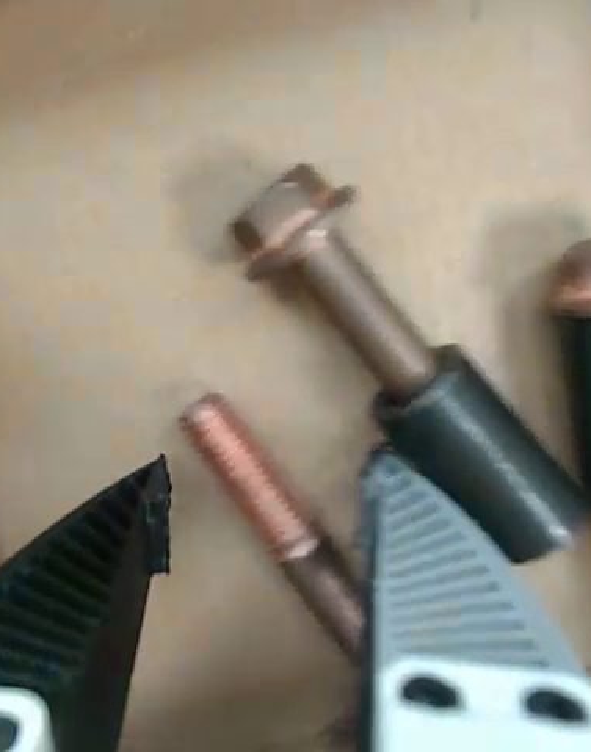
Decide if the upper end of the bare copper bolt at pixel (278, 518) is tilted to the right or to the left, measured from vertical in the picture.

To the left.

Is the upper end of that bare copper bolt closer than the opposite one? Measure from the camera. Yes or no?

Yes.

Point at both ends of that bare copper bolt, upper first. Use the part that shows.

(195, 401) and (368, 648)

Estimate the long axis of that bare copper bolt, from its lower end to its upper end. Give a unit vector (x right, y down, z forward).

(-0.55, -0.82, -0.16)

